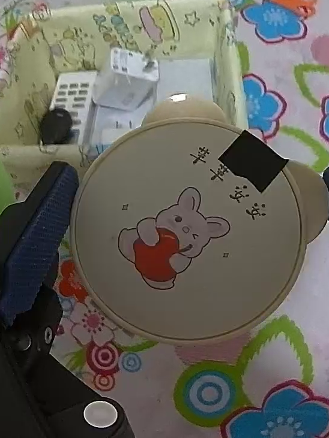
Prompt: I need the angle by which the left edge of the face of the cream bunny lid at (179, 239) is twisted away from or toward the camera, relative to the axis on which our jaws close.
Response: away from the camera by 3°

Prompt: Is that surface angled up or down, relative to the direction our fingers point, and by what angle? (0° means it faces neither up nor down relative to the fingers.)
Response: up by 39°

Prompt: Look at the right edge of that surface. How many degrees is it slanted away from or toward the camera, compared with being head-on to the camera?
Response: toward the camera by 6°

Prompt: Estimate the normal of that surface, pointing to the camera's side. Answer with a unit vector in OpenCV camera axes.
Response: (-0.15, -0.02, -0.99)

